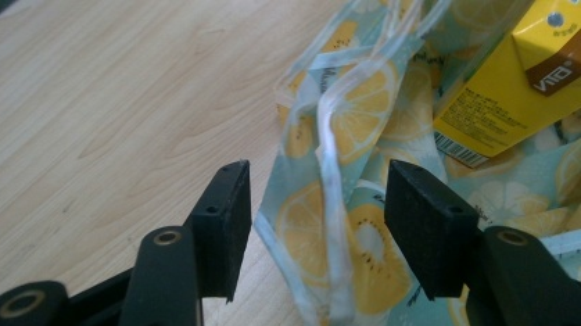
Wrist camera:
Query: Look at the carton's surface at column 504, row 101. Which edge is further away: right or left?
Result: The left edge
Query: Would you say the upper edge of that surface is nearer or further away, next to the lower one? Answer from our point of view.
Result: Nearer
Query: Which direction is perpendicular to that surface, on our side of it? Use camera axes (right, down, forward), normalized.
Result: (-0.54, 0.81, -0.24)
